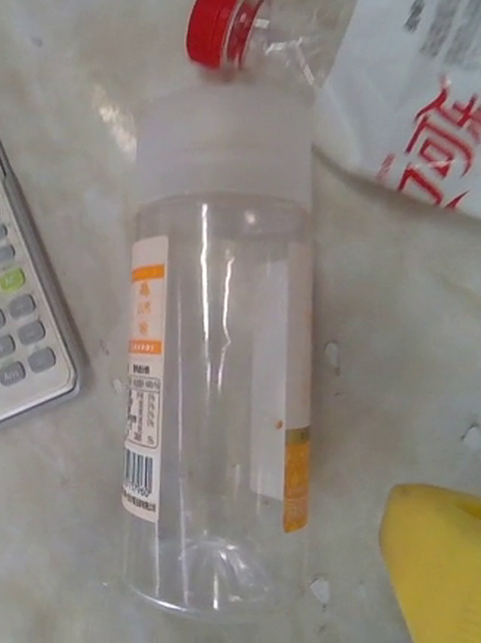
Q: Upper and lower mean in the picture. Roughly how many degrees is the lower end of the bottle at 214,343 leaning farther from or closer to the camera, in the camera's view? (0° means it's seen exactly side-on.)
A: Closer by 5 degrees.
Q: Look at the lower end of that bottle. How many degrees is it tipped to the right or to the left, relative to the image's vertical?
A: 0 degrees.
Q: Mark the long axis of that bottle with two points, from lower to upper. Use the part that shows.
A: 213,620 and 214,83
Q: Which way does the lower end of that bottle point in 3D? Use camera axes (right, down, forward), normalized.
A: (0.00, 0.99, -0.11)
